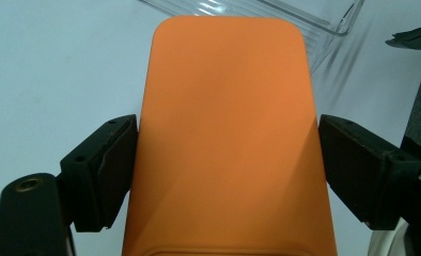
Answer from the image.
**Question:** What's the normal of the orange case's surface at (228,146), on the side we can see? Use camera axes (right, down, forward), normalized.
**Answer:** (0.03, -0.35, -0.94)

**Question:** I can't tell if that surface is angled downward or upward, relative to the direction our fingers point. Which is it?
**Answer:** Up.

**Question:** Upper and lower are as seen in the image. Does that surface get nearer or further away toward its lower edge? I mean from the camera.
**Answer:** Nearer.

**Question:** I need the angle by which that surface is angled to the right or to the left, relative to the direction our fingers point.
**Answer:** 3° right.

